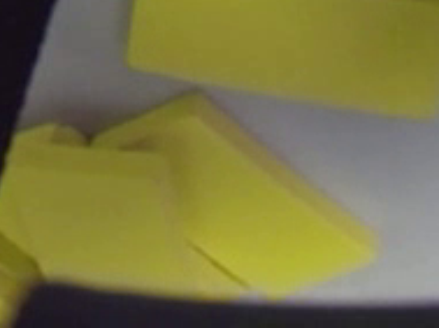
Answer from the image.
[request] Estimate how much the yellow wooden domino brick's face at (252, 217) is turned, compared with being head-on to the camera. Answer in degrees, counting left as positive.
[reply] 6
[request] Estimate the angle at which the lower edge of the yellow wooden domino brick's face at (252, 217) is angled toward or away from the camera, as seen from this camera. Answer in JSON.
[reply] {"direction": "away", "degrees": 48}
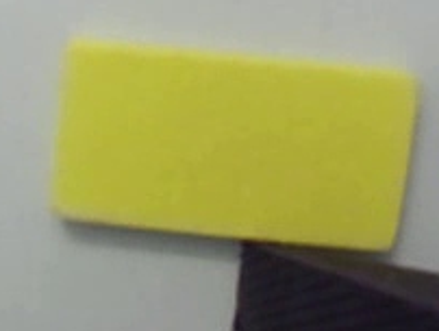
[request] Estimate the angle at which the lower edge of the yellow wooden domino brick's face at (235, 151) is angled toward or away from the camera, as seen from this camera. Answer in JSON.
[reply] {"direction": "away", "degrees": 14}
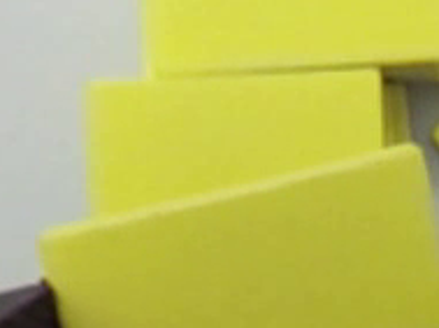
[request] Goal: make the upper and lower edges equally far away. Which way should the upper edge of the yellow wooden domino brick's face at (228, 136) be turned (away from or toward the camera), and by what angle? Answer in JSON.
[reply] {"turn": "away", "degrees": 2}
